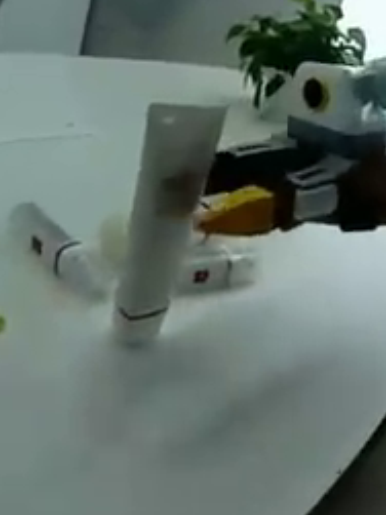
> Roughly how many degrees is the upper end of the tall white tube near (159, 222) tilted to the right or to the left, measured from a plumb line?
2° to the left.
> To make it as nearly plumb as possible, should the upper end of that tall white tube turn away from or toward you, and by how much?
0°.
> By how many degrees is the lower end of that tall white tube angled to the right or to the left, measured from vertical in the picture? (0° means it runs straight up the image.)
13° to the left.
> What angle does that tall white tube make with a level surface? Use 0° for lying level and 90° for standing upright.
88°.
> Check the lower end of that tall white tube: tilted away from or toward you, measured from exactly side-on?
Away from me.
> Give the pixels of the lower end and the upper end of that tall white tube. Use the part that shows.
(132, 345) and (187, 99)
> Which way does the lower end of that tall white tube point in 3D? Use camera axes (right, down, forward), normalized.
x=-0.23, y=0.81, z=0.54
